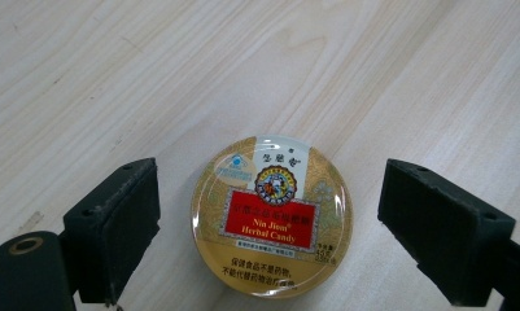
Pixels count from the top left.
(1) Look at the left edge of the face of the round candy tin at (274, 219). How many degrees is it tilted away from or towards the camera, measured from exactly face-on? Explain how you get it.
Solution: Normal (right, down, forward): [0.04, -0.27, -0.96]
Result: 5 degrees towards.
